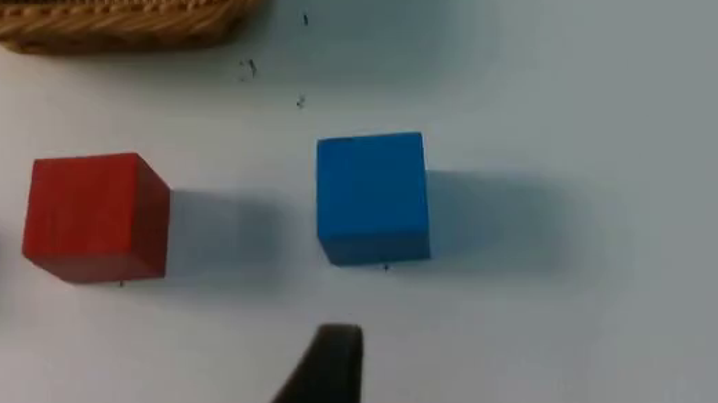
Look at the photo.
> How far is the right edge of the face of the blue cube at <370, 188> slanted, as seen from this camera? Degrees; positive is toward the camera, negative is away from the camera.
6
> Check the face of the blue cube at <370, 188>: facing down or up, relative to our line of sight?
Up
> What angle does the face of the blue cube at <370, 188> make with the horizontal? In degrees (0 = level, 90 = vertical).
1°
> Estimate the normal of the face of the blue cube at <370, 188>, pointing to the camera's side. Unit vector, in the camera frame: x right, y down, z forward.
[-0.11, -0.37, -0.92]
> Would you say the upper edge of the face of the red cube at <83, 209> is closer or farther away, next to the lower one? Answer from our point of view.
Farther away
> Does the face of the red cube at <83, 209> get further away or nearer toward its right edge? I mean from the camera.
Nearer
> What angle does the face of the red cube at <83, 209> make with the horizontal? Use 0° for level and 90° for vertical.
0°
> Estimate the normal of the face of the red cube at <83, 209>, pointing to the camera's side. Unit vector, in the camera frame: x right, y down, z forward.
[-0.10, -0.36, -0.93]
